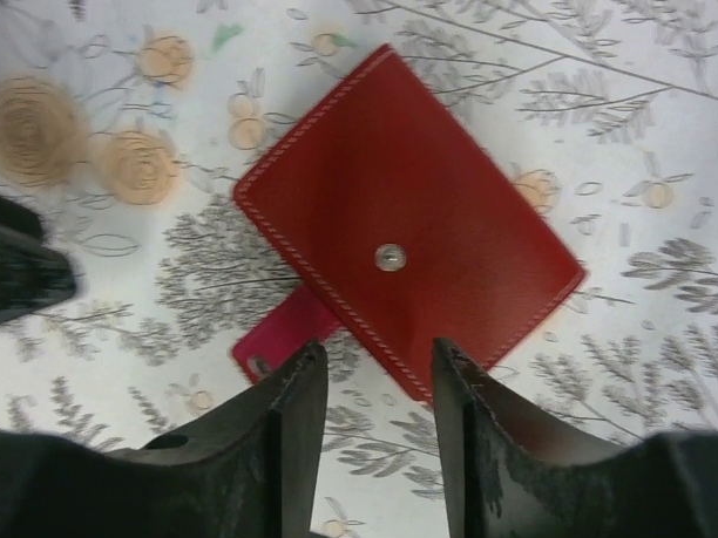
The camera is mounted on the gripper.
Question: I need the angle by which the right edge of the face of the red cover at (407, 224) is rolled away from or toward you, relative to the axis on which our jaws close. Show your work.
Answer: Normal (right, down, forward): x=-0.01, y=0.05, z=-1.00
Line between the fingertips: x=1.00, y=-0.01, z=-0.05
Result: 2 deg away.

